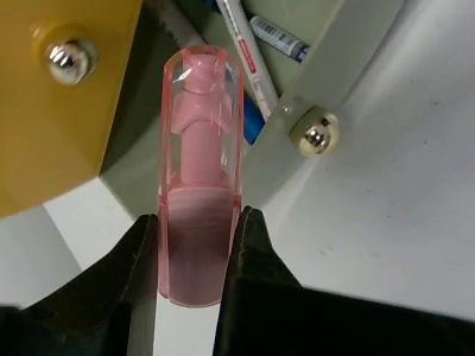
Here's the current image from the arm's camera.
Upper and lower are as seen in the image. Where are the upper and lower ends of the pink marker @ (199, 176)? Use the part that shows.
(205, 45) and (193, 306)

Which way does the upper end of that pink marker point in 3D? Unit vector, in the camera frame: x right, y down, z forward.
(0.07, -0.94, -0.33)

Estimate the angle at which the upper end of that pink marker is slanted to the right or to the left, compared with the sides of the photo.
3 degrees right.

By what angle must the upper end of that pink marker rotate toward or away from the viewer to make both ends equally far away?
Turn it 21 degrees away from the viewer.

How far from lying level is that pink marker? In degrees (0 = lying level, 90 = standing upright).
9 degrees.

